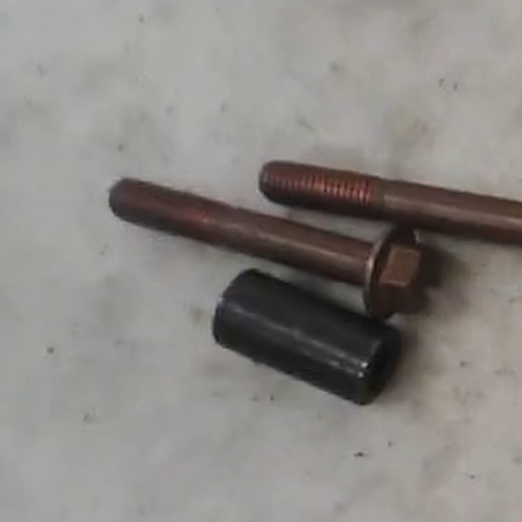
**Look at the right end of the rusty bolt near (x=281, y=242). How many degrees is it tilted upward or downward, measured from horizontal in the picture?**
Down by 16°

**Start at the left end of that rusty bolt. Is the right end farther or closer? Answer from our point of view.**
Closer

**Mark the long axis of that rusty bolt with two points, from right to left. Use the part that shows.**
(x=433, y=286) and (x=110, y=192)

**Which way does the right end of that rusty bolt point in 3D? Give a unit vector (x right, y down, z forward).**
x=0.78, y=0.23, z=-0.58

